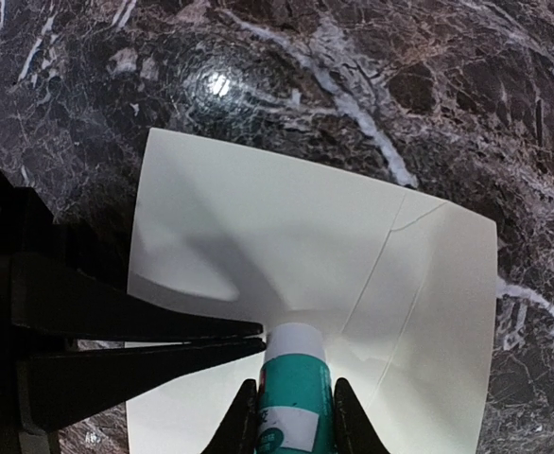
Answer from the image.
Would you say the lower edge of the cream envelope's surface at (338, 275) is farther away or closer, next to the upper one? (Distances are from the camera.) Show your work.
Normal (right, down, forward): x=-0.20, y=0.17, z=-0.96
Result: Farther away
